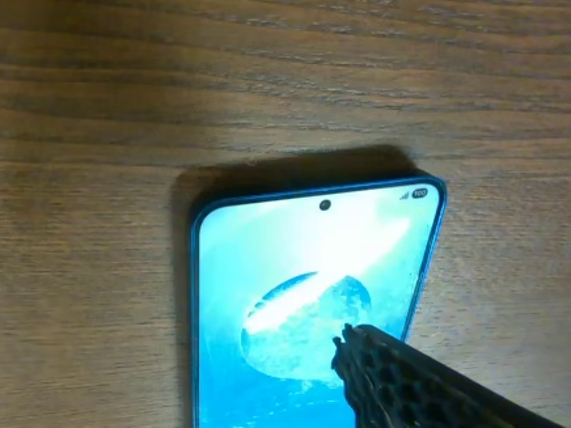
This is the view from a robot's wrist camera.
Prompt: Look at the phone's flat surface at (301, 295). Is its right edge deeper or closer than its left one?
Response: deeper

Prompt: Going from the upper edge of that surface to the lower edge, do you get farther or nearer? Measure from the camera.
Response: farther

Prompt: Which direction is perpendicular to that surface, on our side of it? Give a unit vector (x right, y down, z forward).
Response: [0.40, 0.47, -0.79]

